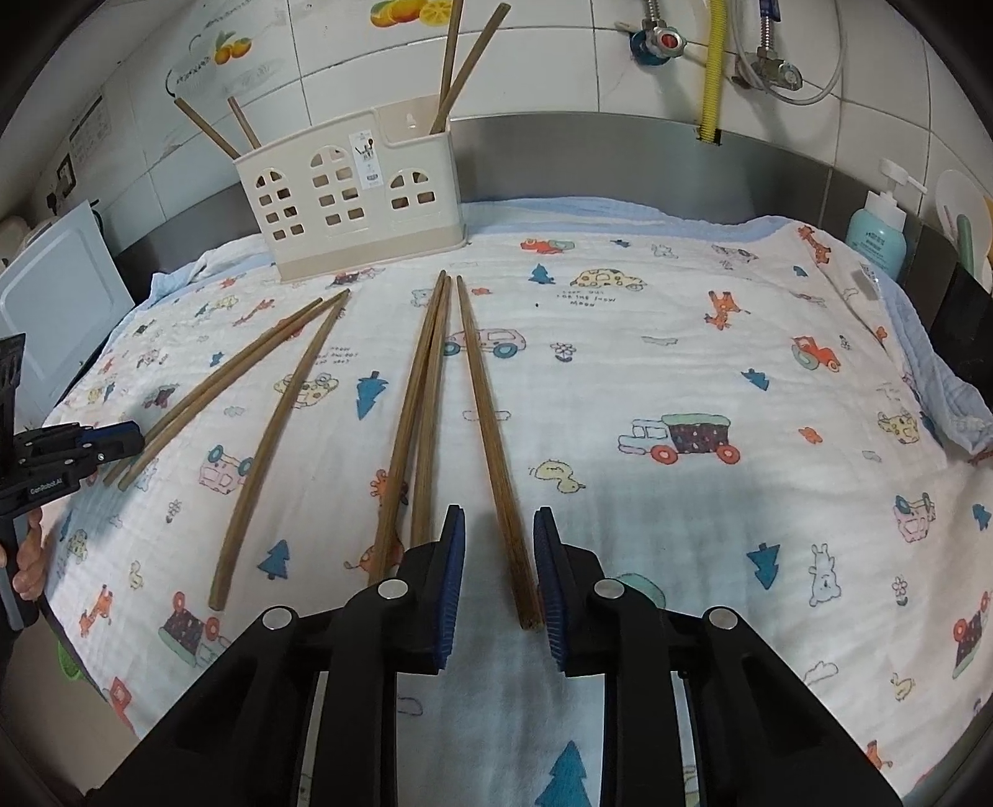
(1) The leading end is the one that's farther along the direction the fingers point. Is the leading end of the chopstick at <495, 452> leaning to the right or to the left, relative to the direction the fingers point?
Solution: to the left
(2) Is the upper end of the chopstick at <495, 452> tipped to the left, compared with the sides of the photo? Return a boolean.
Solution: true
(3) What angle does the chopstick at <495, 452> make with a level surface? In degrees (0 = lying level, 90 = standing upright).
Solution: 0 deg
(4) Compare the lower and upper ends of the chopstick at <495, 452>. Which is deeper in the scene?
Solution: the upper end
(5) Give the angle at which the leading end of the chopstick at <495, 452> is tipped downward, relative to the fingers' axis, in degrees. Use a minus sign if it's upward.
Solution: -34
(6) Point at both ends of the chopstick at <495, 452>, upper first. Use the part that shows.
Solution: <458, 276> and <532, 628>
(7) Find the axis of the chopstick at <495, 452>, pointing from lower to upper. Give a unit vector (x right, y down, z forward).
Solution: x=-0.17, y=-0.71, z=0.69
